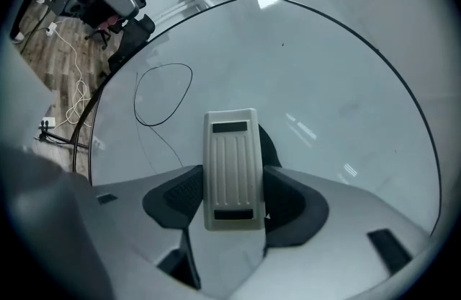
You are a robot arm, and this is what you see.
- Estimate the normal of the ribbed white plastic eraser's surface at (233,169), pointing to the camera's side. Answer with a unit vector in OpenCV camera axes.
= [-0.15, -0.11, -0.98]
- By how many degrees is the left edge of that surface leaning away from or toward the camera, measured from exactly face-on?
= 7 deg away.
